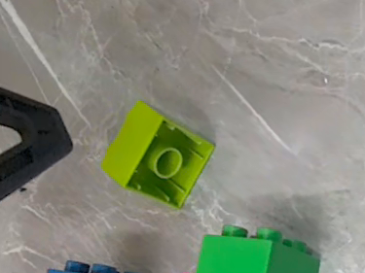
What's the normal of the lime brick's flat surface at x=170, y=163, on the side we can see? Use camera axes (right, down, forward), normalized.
(0.45, 0.45, -0.77)
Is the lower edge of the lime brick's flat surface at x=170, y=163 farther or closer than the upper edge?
Farther
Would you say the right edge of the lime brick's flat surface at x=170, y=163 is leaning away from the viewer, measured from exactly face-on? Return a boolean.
True
